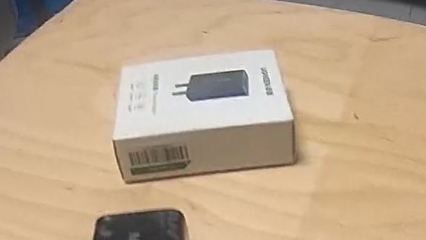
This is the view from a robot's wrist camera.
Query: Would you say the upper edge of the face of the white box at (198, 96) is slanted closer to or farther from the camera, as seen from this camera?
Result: Farther from the camera
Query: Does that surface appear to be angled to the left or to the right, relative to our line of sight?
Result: To the left
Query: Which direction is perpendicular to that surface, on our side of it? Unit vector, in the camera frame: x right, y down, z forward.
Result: x=-0.10, y=-0.77, z=-0.63
